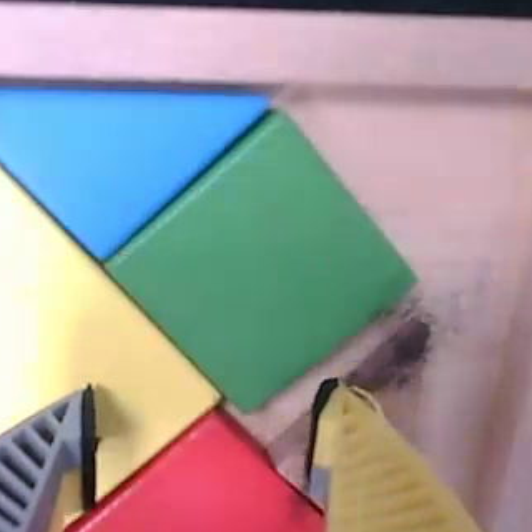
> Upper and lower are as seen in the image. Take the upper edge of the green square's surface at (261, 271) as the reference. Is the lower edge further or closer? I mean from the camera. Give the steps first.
Normal (right, down, forward): (0.23, 0.32, -0.92)
Result: Further.
